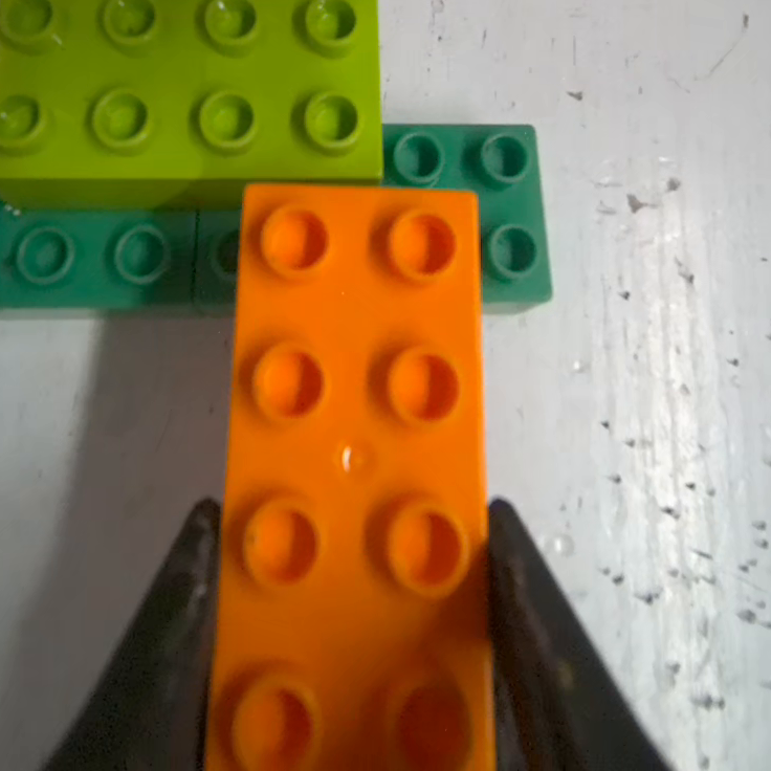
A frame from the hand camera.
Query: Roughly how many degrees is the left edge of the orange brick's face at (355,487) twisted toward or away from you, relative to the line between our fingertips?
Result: toward by 3°
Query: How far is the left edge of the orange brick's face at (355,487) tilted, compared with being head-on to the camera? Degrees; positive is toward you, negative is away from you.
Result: 3
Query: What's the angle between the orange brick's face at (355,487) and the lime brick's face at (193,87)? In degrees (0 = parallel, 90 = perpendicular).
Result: 2°
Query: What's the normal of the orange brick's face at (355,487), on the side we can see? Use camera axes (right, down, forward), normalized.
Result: [0.09, -0.03, -1.00]
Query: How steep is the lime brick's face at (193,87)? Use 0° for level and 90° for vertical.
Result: 1°
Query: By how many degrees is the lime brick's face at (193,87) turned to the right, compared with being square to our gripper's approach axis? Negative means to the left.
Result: 5
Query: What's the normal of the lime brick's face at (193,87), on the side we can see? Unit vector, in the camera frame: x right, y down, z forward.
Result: [0.11, 0.01, -0.99]
